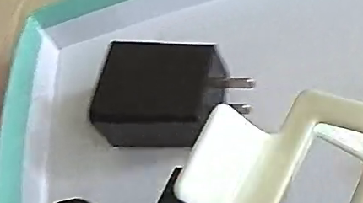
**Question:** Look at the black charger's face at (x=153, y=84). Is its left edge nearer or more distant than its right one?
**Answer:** More distant.

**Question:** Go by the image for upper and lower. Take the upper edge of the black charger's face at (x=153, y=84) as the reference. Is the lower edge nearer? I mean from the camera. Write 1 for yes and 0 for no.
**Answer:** 1

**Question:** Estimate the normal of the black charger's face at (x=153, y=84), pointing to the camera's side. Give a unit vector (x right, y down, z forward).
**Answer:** x=-0.31, y=-0.50, z=-0.81

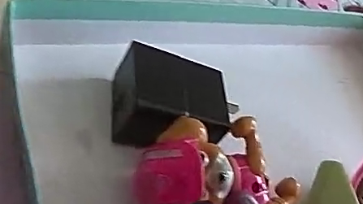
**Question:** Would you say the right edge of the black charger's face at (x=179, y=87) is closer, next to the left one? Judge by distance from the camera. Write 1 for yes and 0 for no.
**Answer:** 0

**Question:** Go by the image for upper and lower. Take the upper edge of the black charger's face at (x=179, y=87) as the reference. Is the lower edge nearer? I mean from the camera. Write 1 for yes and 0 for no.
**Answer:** 1

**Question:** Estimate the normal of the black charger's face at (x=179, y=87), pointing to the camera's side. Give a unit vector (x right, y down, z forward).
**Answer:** x=0.46, y=-0.60, z=-0.65

